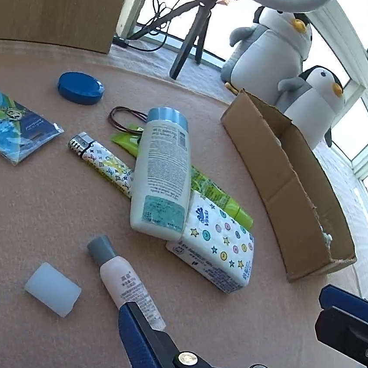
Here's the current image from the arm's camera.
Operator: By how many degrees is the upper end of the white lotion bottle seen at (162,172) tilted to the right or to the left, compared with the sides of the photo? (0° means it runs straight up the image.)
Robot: right by 5°
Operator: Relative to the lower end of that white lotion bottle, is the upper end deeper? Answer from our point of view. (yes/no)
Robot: yes
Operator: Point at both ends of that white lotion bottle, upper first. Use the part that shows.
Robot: (166,106) and (154,238)
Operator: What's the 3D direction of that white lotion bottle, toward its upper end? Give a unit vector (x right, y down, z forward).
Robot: (0.04, -0.75, 0.66)
